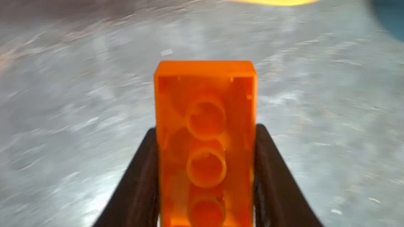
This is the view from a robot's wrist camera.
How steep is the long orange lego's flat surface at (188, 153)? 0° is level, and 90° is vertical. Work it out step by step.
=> Normal (right, down, forward): (-0.11, 0.40, -0.91)
Up: (0.22, 0.31, -0.93)
Result: 19 degrees
